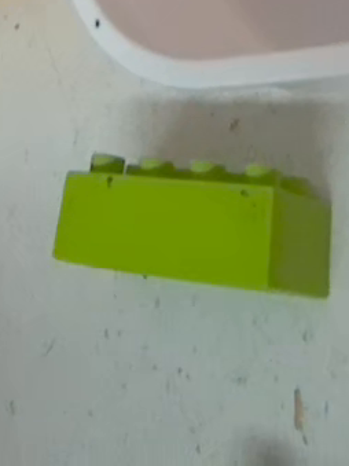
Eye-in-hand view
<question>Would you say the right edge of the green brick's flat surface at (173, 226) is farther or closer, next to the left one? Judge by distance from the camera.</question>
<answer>closer</answer>
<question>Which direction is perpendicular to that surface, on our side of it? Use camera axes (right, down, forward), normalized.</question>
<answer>(-0.55, -0.10, -0.83)</answer>
